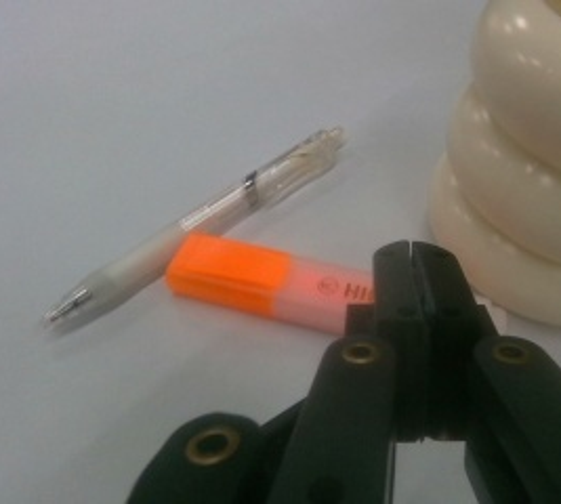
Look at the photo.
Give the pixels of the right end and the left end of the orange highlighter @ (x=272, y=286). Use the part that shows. (x=368, y=311) and (x=169, y=258)
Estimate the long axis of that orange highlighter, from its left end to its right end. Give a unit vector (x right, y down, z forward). [0.94, 0.25, -0.21]
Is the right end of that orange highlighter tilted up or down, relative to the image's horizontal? Down.
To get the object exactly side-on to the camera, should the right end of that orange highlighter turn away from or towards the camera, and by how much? Turn it 13 deg away from the camera.
